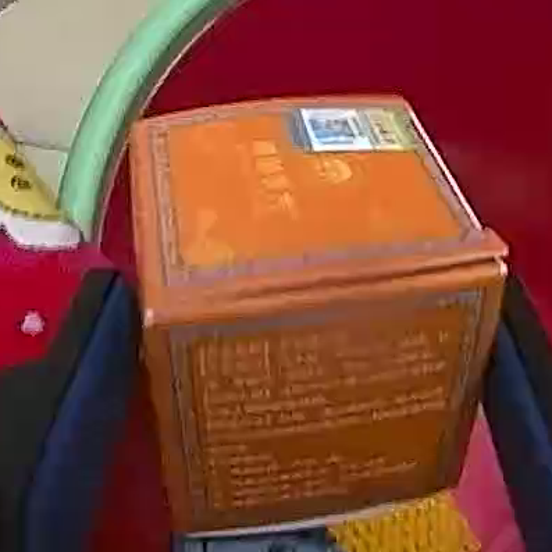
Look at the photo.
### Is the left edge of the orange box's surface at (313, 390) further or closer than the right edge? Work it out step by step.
Normal (right, down, forward): [0.14, 0.69, -0.71]
Result: Closer.

